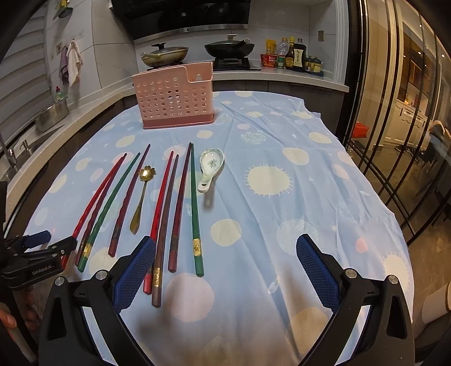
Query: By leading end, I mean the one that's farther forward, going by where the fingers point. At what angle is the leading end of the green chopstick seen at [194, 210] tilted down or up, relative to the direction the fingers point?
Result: 28° up
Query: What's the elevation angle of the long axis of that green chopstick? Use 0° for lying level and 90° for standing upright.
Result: 2°
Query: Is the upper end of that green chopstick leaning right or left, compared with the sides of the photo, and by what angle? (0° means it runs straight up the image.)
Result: 3° left
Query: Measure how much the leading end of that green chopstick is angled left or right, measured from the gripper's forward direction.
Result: 11° left
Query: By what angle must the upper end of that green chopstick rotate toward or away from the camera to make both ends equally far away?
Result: Turn it 48° toward the camera
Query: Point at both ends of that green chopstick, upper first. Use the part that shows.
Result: [192, 143] and [200, 276]
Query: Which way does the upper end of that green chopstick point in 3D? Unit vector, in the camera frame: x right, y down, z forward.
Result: [-0.16, -0.65, 0.74]
